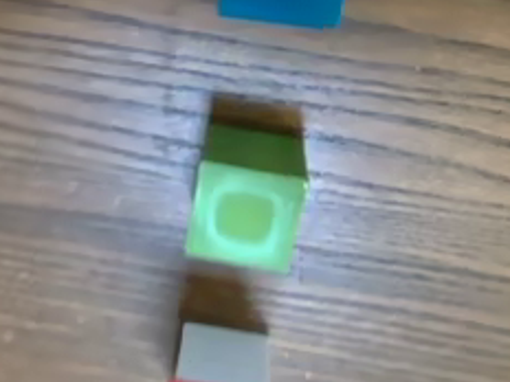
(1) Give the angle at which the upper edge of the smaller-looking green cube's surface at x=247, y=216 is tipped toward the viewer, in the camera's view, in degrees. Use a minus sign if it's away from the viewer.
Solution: 26
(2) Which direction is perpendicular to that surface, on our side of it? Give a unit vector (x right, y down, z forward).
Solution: (-0.05, 0.41, -0.91)
